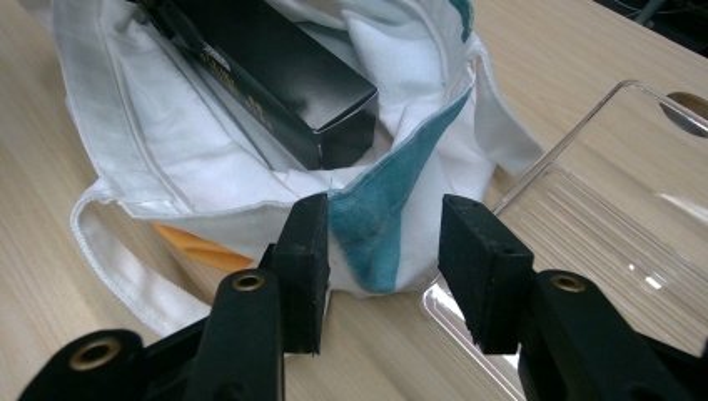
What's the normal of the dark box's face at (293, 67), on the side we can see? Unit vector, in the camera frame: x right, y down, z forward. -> (0.03, -0.46, -0.89)
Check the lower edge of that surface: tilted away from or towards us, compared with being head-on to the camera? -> Towards
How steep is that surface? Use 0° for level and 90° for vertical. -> 3°
